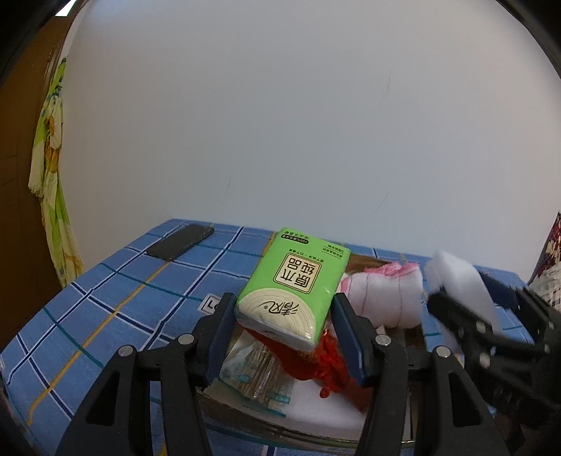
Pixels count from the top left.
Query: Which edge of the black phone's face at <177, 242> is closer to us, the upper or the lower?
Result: Lower
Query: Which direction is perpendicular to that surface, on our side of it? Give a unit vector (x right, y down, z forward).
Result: x=0.04, y=-0.93, z=-0.37
